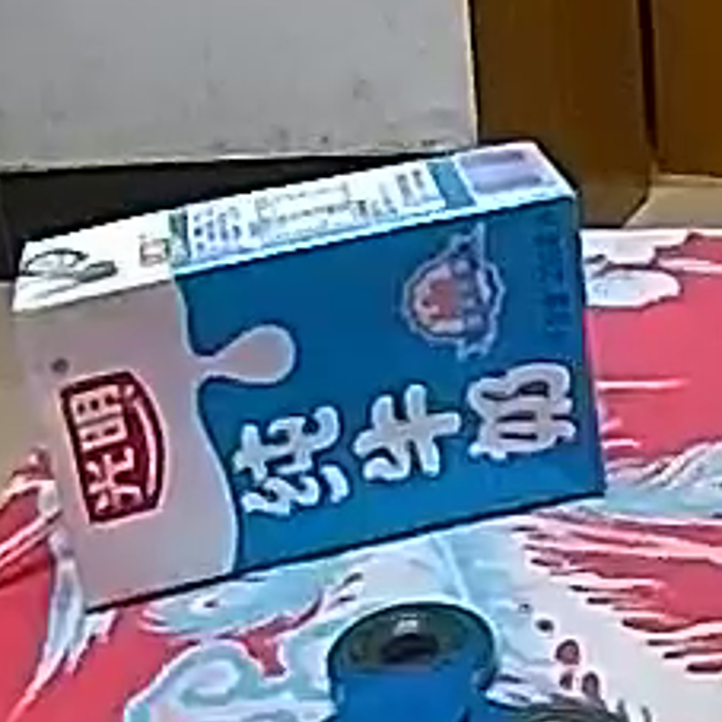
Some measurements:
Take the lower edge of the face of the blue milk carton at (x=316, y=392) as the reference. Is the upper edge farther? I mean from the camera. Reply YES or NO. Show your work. Normal (right, down, forward): x=0.12, y=0.37, z=-0.92
Result: NO
